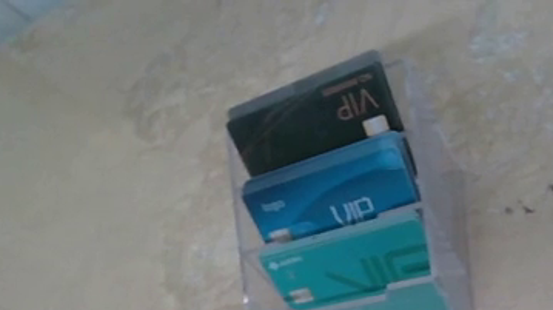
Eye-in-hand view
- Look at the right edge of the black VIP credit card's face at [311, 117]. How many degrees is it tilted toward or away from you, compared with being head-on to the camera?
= 22° toward me.
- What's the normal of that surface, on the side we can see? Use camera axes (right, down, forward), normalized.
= x=-0.42, y=0.25, z=-0.87
